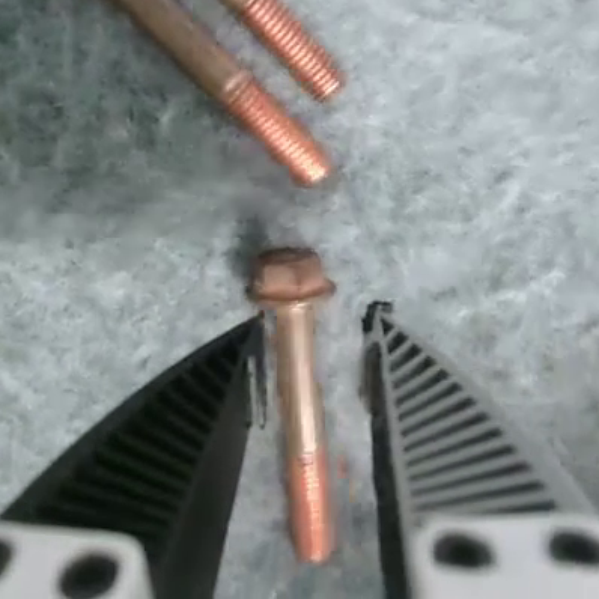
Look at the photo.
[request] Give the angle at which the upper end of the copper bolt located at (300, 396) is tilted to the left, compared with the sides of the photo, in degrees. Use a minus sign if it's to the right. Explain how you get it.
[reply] Ends: upper (286, 248); lower (315, 562)
Result: 5
